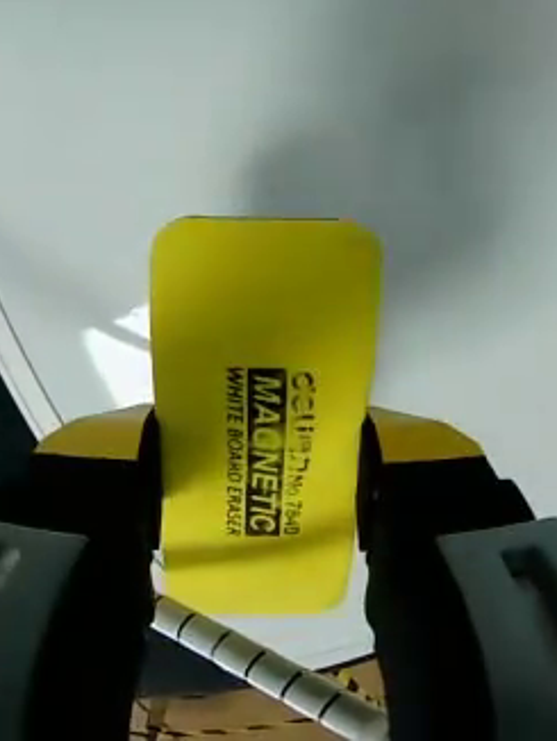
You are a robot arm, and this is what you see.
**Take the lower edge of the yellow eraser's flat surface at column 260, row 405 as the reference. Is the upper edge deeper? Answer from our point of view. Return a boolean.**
false

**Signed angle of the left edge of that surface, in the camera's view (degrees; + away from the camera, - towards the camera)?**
-1

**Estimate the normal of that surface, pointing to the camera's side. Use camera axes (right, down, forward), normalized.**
(0.06, 0.24, -0.97)

